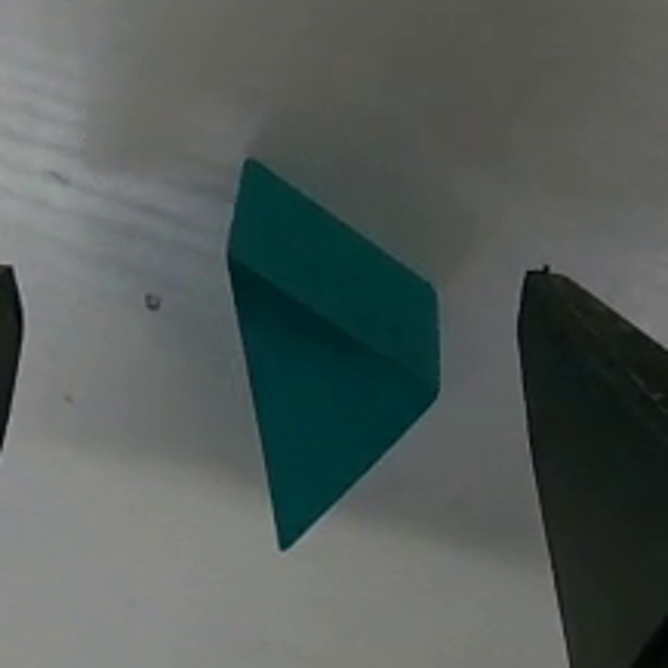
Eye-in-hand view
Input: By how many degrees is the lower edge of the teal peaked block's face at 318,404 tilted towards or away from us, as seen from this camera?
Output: away by 37°
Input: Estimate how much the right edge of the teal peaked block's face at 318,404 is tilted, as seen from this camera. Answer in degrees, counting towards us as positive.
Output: 3
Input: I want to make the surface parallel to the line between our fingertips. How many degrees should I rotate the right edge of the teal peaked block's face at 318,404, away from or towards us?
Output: turn it away from us by 2°
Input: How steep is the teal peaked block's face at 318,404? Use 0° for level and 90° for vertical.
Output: 2°
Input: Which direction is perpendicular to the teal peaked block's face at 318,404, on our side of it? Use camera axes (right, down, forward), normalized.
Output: [-0.02, 0.56, -0.83]
